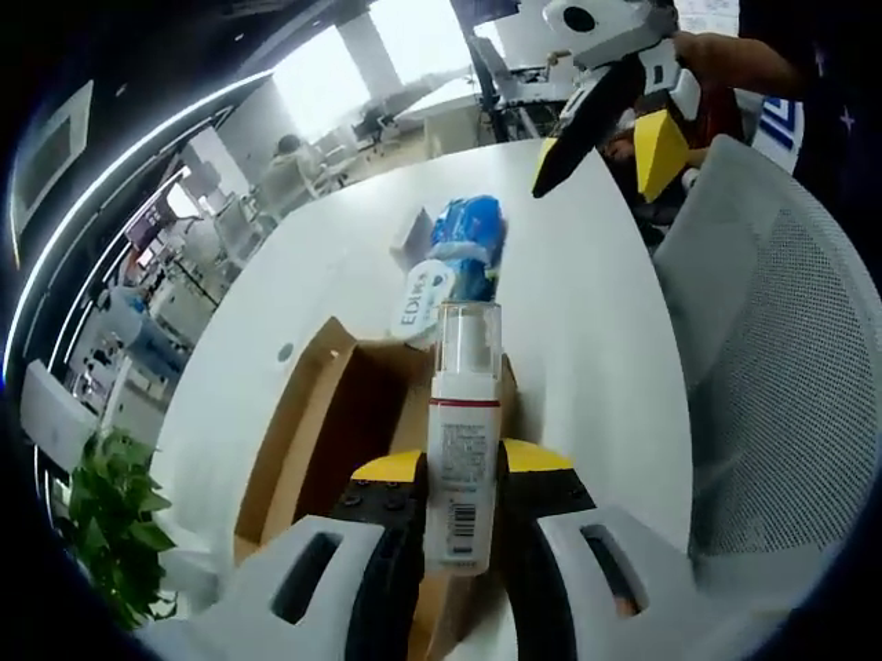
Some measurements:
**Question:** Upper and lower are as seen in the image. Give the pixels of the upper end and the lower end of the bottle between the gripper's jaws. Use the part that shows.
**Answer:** (470, 302) and (455, 574)

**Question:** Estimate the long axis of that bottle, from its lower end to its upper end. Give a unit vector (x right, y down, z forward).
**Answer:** [0.07, -0.96, 0.27]

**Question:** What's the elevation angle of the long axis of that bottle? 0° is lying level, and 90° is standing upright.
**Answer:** 19°

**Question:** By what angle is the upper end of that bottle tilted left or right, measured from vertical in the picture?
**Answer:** 3° right

